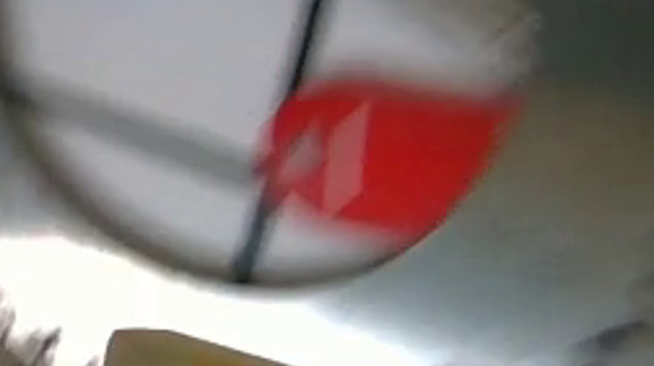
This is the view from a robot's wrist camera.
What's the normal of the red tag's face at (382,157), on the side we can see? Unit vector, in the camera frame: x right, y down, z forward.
(-0.31, 0.08, -0.95)
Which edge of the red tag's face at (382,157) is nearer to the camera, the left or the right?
The right edge
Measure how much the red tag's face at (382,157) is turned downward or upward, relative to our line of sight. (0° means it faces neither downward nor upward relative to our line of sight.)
3 degrees downward
